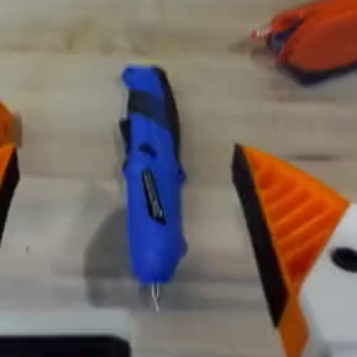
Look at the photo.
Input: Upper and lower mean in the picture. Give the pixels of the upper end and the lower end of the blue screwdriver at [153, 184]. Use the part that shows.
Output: [151, 64] and [155, 310]
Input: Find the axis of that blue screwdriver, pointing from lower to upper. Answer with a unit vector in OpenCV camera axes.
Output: [-0.03, -0.97, 0.25]
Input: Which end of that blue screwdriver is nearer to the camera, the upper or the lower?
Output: lower
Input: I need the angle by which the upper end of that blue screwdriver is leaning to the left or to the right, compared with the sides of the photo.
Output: left by 1 deg
